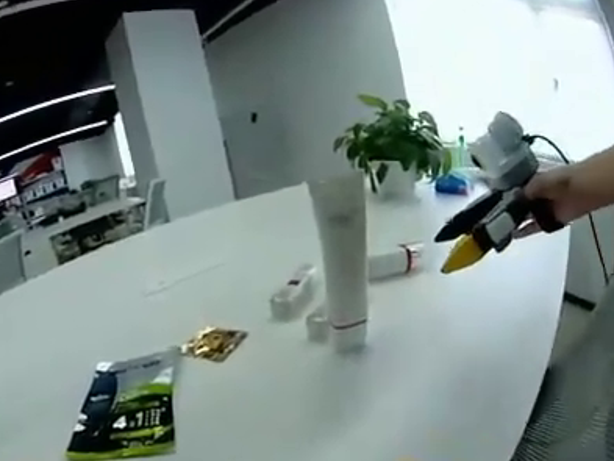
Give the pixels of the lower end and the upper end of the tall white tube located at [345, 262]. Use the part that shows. [347, 350] and [337, 174]
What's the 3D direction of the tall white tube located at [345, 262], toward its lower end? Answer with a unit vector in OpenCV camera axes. (0.10, 0.96, 0.25)
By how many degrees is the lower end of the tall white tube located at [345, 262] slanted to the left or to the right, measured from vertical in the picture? 3° right
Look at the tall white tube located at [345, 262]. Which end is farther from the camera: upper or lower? Lower
